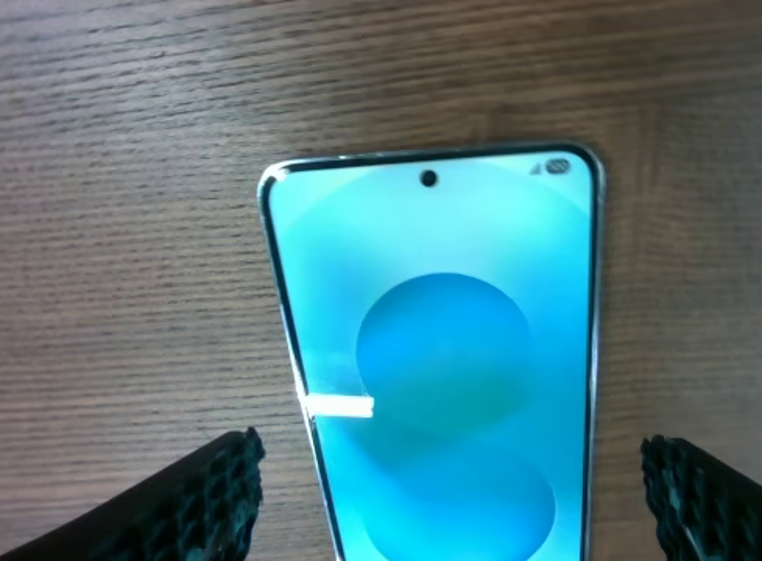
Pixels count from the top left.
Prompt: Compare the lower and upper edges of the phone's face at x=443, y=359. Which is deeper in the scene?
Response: lower

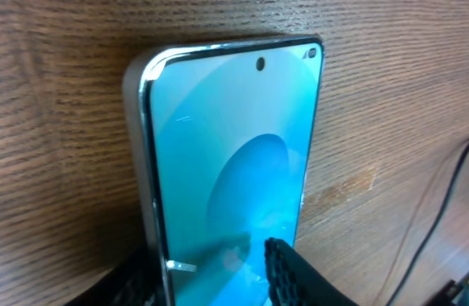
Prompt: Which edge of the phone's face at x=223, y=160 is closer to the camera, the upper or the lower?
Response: upper

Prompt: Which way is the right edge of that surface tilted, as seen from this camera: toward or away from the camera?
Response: away

